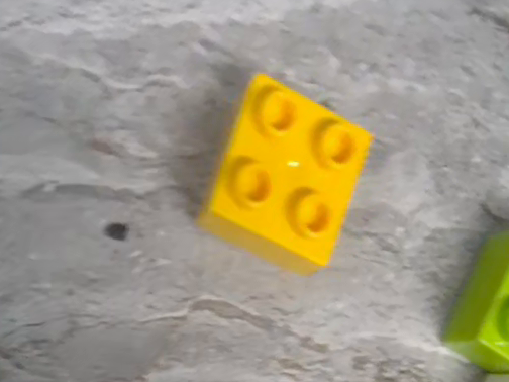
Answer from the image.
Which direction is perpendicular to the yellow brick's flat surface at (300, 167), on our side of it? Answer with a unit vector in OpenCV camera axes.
[0.26, -0.19, -0.95]

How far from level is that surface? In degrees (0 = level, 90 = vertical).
2 deg

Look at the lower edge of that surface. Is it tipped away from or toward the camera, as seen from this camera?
toward

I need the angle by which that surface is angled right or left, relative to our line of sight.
right by 19 deg

